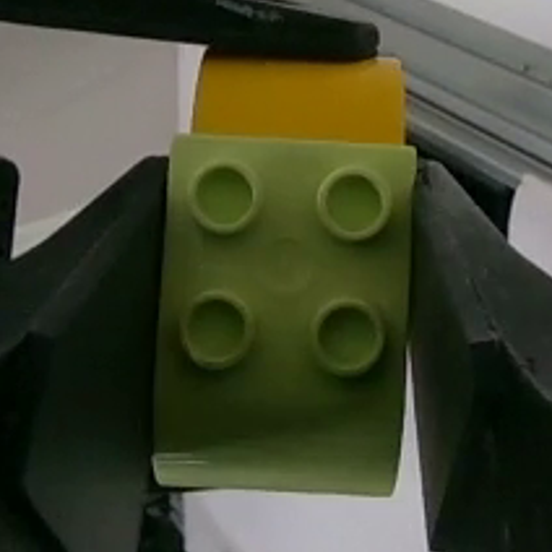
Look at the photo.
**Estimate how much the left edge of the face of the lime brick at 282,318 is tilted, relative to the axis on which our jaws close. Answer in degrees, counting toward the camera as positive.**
0

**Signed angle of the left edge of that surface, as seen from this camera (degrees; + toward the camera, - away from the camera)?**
-3

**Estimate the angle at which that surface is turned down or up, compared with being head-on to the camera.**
Down by 4 deg

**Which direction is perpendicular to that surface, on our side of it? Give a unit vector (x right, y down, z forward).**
(-0.05, 0.04, -1.00)

